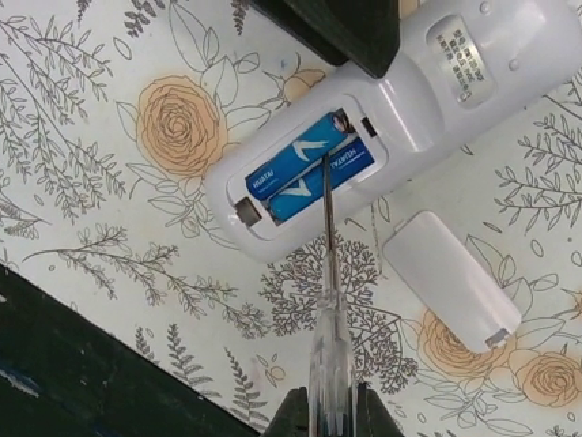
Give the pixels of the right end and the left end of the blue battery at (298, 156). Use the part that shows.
(347, 118) and (251, 193)

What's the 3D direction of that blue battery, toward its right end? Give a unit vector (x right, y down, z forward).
(0.75, -0.54, -0.39)

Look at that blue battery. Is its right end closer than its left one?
yes

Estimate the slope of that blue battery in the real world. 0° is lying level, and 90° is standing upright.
1°

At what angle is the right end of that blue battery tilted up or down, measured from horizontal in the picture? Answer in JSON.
{"direction": "up", "degrees": 38}

